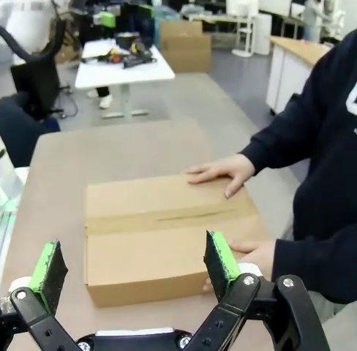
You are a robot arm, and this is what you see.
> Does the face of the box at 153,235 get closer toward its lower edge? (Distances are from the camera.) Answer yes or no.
Yes
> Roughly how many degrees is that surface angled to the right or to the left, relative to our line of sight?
1 degree to the right
